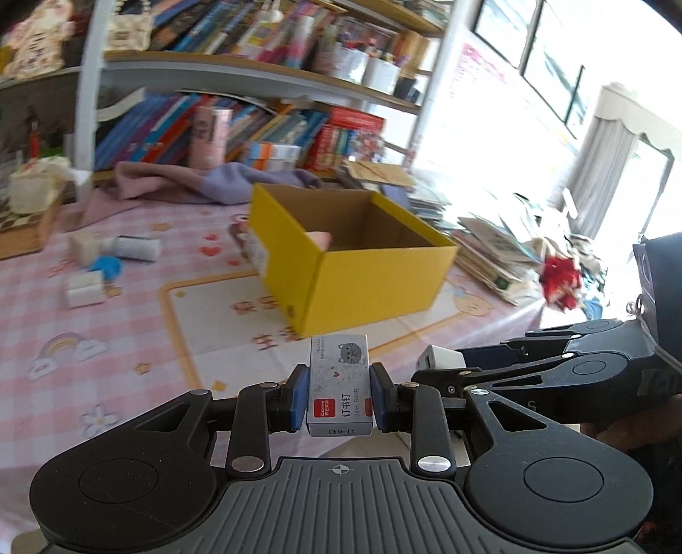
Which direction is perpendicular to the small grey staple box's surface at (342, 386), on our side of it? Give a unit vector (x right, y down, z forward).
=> x=-0.02, y=-0.72, z=-0.69
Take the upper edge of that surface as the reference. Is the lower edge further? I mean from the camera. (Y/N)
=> N
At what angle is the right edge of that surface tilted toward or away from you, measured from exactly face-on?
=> Toward me by 1°
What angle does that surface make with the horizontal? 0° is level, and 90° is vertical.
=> 21°
